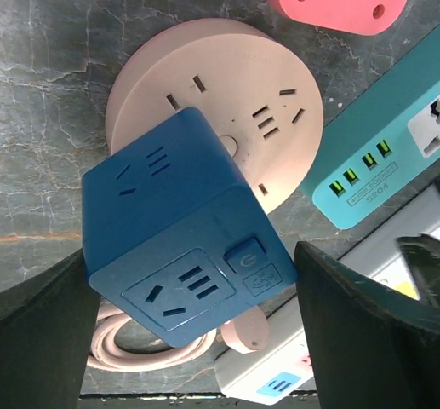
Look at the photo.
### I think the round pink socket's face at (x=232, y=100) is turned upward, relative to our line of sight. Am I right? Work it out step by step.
Normal (right, down, forward): x=0.30, y=0.57, z=-0.77
Result: no

